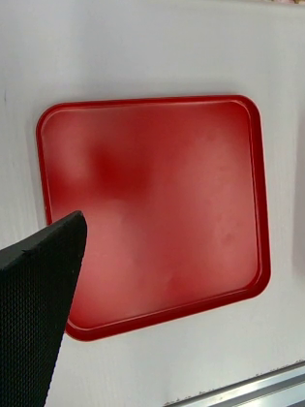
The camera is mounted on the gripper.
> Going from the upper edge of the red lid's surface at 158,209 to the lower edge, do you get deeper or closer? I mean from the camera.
Deeper.
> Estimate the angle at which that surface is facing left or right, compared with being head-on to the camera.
16 degrees right.
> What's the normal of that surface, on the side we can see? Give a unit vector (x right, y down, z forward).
x=0.25, y=0.15, z=-0.96
